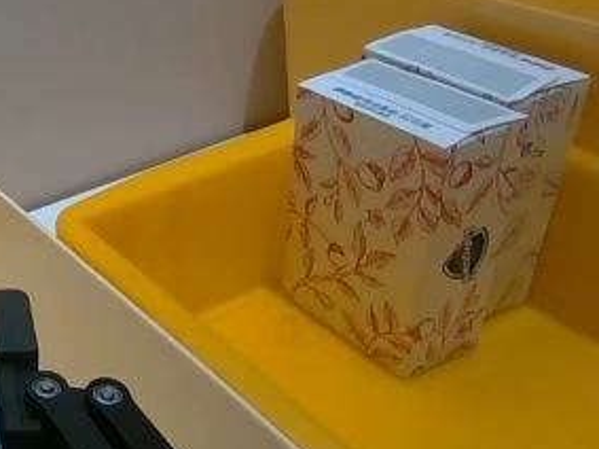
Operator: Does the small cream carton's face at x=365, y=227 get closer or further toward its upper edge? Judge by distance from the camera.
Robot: closer
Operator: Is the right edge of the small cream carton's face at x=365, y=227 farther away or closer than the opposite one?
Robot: closer
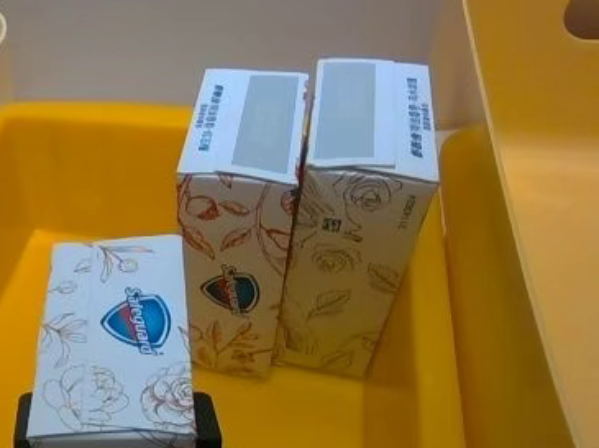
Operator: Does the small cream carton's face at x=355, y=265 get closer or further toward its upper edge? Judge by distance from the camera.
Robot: closer
